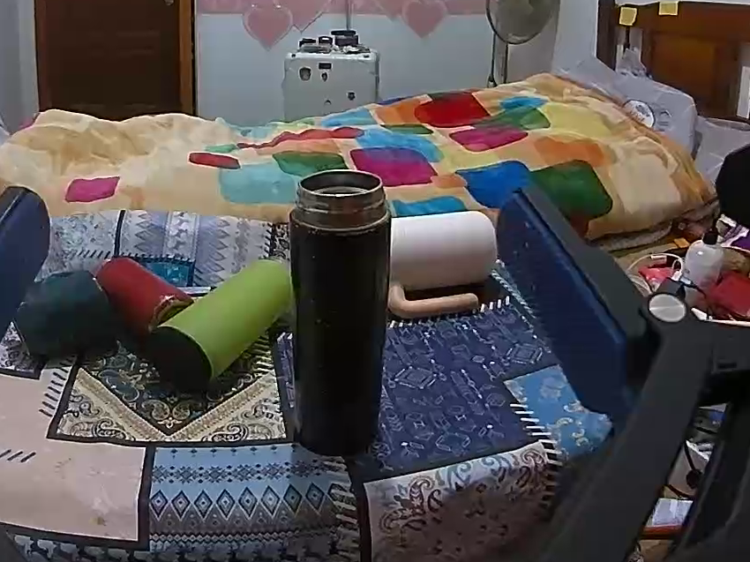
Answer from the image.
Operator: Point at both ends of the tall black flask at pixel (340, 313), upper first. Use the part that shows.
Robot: (339, 170) and (336, 454)
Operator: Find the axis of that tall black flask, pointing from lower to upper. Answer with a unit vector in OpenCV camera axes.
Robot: (0.01, -0.90, -0.44)
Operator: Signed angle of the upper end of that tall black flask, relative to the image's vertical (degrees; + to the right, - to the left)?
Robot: 1
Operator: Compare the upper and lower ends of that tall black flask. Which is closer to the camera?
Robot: upper
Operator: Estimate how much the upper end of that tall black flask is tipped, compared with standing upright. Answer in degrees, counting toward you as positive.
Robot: -3
